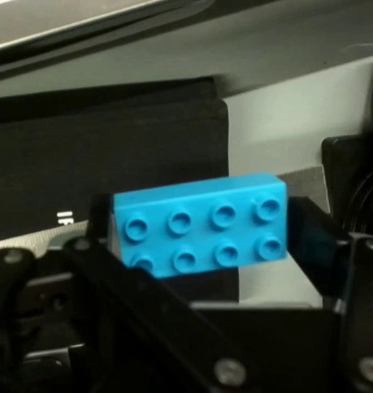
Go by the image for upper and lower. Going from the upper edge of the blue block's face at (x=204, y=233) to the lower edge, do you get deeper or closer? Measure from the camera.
deeper
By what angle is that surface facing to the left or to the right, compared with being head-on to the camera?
16 deg to the right
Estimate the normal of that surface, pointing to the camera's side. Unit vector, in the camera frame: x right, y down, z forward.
x=0.22, y=0.19, z=-0.96
